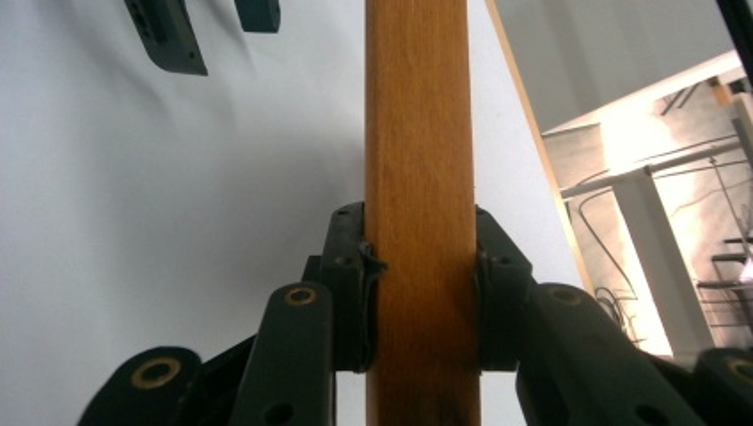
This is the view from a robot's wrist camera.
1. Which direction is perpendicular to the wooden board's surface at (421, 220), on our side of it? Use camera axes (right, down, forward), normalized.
(0.08, -0.12, -0.99)
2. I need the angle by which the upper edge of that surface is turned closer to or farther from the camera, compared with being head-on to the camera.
6° farther.
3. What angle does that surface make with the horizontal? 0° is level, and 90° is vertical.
34°.
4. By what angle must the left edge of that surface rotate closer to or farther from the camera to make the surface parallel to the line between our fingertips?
Turn it 4° farther from the camera.
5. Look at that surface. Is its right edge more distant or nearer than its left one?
More distant.
